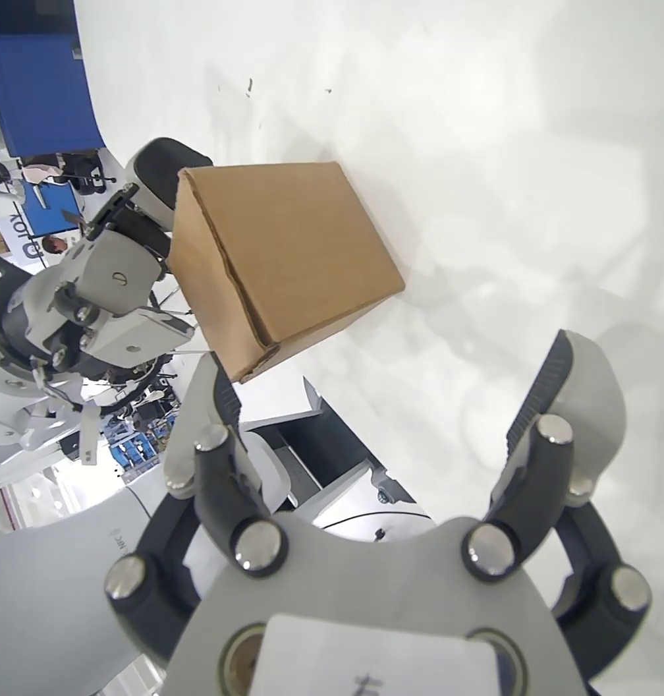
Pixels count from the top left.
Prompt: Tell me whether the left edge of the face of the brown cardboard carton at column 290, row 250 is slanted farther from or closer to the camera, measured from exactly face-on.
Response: closer to the camera

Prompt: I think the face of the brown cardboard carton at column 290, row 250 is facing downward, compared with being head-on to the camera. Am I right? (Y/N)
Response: N

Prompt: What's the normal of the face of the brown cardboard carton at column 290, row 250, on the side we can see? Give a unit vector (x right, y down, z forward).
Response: x=0.50, y=-0.23, z=-0.84

